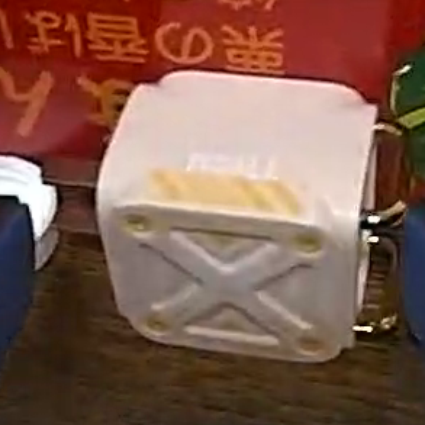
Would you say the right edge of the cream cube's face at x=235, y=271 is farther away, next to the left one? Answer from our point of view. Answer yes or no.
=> no
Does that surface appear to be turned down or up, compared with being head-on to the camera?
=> down
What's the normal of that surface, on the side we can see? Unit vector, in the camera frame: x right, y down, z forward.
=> [-0.21, 0.72, -0.66]
